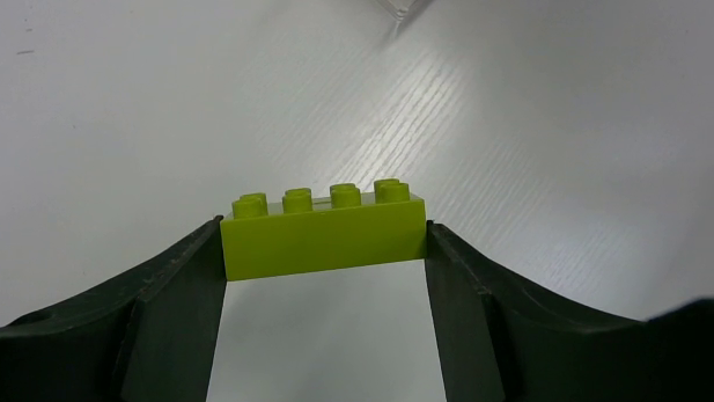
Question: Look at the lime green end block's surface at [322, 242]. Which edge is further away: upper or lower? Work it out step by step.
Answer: Normal (right, down, forward): x=0.10, y=0.21, z=-0.97
Result: lower

